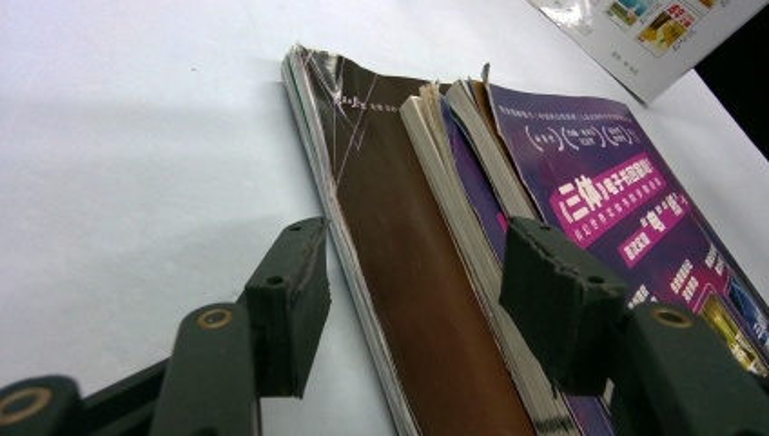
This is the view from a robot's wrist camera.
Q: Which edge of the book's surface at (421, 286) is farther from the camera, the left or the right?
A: Right
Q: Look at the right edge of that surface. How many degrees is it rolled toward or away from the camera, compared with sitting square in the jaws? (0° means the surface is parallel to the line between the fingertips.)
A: Away by 30 degrees
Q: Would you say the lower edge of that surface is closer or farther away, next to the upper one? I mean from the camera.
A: Closer
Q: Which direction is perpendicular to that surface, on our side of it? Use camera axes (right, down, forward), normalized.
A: x=0.49, y=-0.45, z=-0.74
